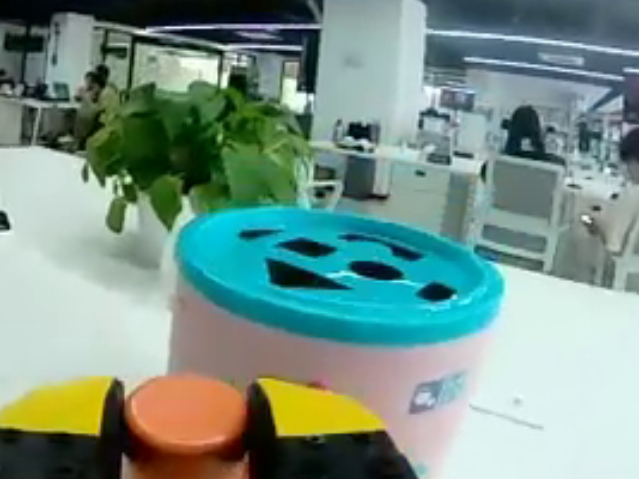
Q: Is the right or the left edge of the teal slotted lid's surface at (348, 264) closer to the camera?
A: the left edge
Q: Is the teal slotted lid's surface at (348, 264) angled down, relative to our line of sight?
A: no
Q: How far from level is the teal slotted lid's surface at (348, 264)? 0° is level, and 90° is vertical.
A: 2 deg
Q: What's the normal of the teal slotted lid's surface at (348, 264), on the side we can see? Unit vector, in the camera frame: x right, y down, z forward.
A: (0.15, -0.96, -0.24)
